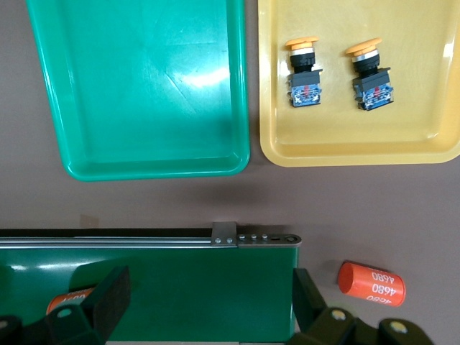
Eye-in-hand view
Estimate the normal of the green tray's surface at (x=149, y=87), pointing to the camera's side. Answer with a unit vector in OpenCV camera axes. [-0.04, 0.26, -0.96]
